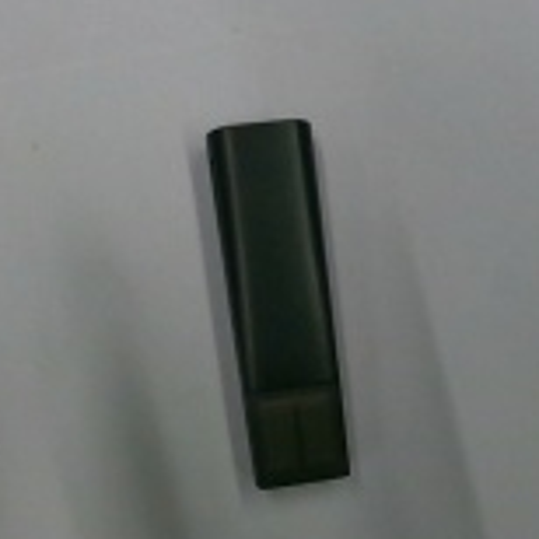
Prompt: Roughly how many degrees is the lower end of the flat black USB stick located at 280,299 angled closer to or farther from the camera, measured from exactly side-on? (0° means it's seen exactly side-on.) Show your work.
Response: Ends: lower 302,483; upper 260,121
Axis, upper to lower (right, down, forward): (0.11, 0.99, -0.07)
Result: 2° closer

